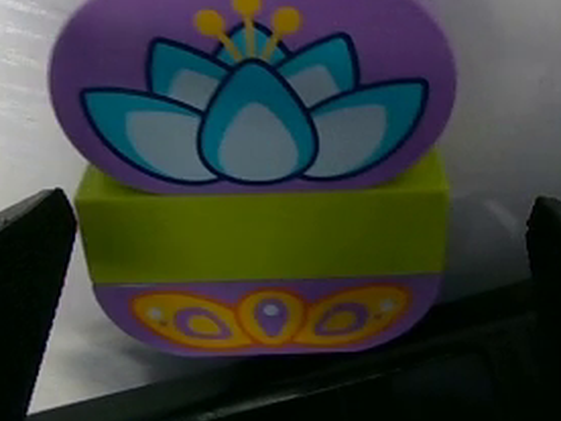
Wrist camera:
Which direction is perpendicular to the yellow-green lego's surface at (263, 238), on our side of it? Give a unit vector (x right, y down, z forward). x=-0.03, y=0.59, z=-0.80
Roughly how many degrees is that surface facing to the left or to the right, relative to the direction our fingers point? Right by 2°
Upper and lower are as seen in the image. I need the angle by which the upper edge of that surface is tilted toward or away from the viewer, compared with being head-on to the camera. Toward by 38°
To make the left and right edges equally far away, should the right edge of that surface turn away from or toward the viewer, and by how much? Turn it away from the viewer by 4°
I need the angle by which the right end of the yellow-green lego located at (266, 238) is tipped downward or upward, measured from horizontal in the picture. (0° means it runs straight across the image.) Up by 2°
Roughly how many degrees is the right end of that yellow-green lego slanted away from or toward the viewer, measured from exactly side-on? Toward by 5°
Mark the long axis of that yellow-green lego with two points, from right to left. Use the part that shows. (450, 231) and (76, 244)
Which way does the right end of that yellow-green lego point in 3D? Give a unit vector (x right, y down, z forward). x=1.00, y=-0.03, z=-0.06
